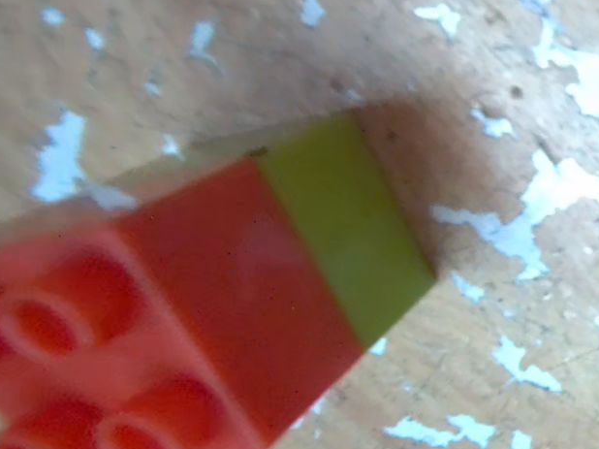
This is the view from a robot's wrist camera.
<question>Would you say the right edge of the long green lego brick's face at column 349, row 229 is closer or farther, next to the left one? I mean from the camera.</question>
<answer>farther</answer>
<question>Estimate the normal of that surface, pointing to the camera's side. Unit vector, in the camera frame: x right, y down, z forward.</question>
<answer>[0.69, -0.16, -0.70]</answer>
